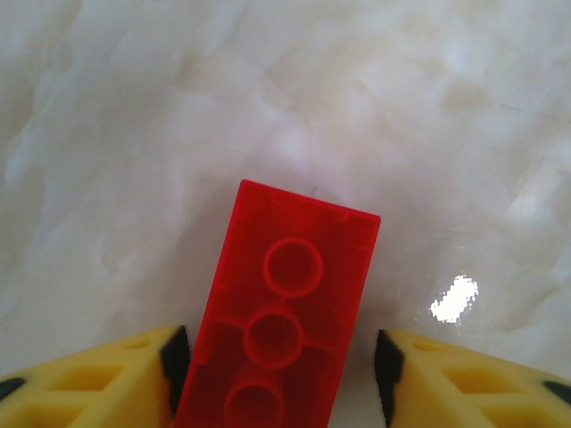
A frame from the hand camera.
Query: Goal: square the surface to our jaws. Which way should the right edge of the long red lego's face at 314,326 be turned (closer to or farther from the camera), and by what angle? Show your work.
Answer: Normal (right, down, forward): (-0.02, -0.03, -1.00)
Line between the fingertips: (1.00, 0.01, 0.01)
Result: Turn it 2 deg farther from the camera.
